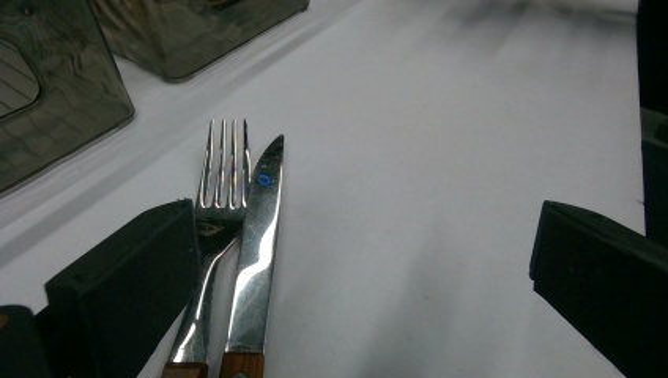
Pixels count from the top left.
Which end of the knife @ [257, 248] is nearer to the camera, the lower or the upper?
The lower end.
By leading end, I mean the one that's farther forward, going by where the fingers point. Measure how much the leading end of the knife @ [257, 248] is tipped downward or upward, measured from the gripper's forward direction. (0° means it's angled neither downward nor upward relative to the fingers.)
34 deg upward.
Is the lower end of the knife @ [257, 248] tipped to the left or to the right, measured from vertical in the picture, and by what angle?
8 deg to the left.
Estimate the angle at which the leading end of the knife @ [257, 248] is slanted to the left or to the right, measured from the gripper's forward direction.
1 deg to the left.
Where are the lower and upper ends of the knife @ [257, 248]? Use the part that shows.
[239, 377] and [273, 134]
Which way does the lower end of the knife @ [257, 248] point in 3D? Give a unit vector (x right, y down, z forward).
x=0.01, y=0.78, z=-0.63
